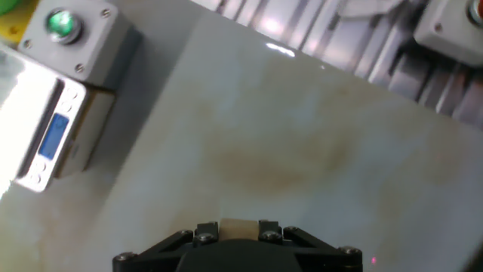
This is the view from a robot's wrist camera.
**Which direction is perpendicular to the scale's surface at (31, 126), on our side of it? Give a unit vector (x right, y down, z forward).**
[0.13, 0.12, -0.98]

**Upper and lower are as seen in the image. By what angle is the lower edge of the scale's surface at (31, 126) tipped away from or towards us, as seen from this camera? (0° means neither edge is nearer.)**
6 deg away

